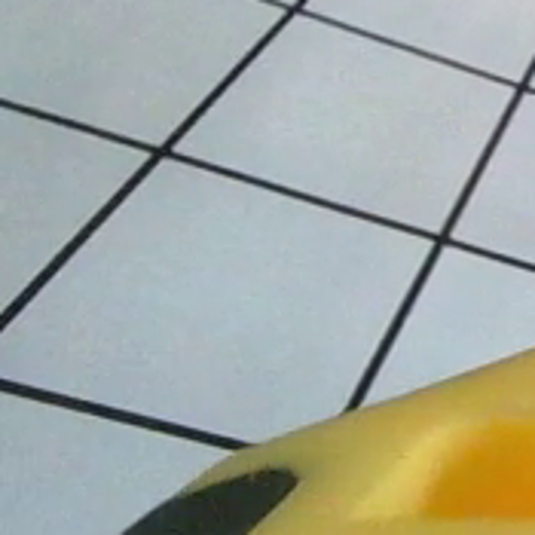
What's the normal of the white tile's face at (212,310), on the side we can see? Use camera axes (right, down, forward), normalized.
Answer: x=0.12, y=-0.68, z=-0.73
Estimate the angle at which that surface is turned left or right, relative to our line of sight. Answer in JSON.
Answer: {"direction": "right", "degrees": 7}
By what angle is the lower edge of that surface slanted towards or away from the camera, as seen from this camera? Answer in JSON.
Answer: {"direction": "towards", "degrees": 41}
